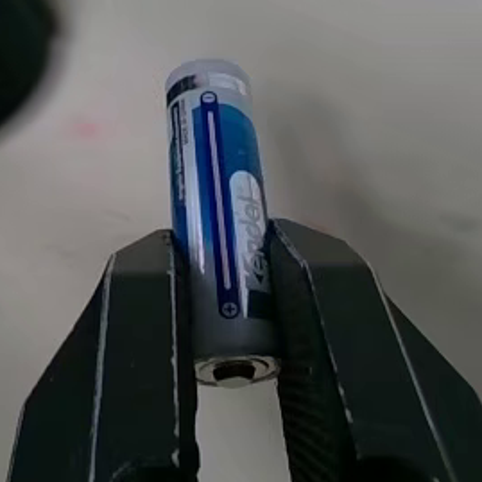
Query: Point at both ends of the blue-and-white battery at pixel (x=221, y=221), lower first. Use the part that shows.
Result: (x=242, y=384) and (x=199, y=60)
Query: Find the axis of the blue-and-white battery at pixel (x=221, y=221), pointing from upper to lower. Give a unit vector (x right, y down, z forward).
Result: [0.12, 0.78, -0.61]
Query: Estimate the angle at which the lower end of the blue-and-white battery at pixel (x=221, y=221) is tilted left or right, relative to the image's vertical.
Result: right by 8 degrees
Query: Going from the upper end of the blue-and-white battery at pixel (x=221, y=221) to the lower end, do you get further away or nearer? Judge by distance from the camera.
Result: nearer
